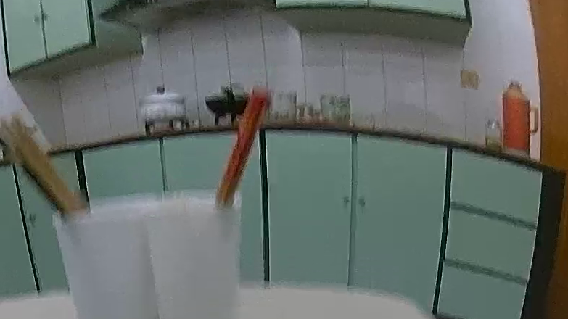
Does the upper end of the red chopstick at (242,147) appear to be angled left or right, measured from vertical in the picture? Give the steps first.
Ends: upper (262,89); lower (221,207)
Result: right
